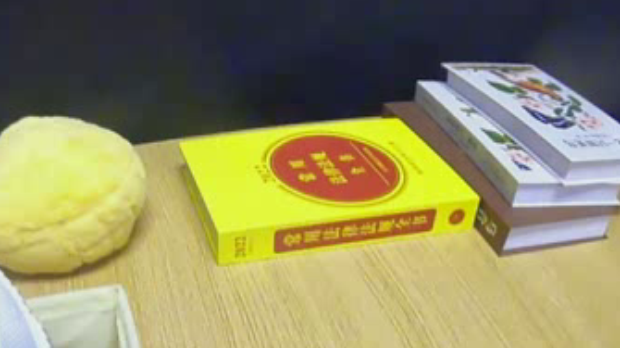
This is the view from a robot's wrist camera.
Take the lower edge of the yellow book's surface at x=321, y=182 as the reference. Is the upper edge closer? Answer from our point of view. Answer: No.
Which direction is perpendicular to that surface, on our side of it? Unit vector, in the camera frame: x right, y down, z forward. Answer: (0.05, -0.85, -0.53)
